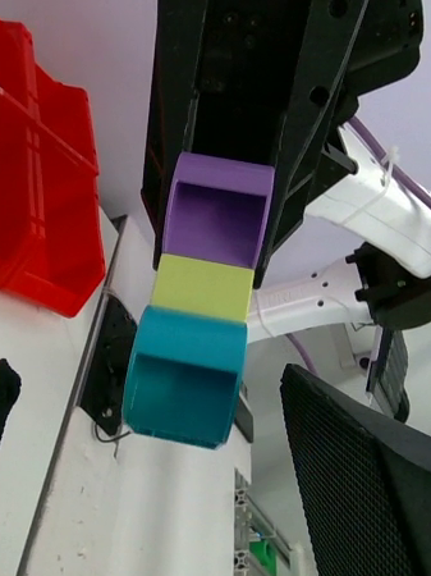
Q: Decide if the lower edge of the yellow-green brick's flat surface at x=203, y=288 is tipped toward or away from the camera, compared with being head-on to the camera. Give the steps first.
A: Normal (right, down, forward): x=0.11, y=-0.35, z=-0.93
Result: Toward the camera
